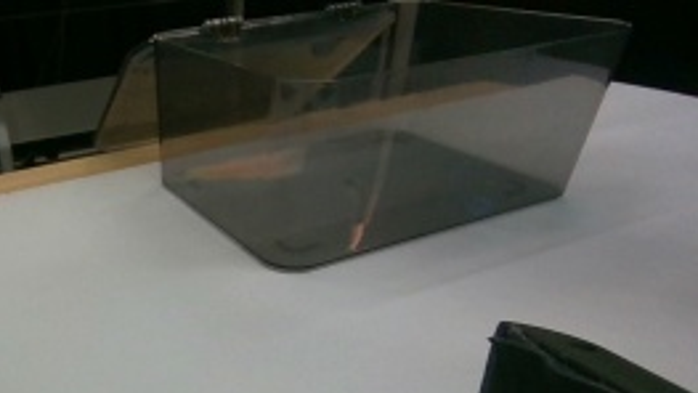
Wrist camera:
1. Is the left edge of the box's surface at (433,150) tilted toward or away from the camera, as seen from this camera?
Toward
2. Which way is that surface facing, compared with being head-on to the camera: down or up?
Down
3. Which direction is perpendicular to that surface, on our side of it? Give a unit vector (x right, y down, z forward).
(0.64, 0.38, -0.67)
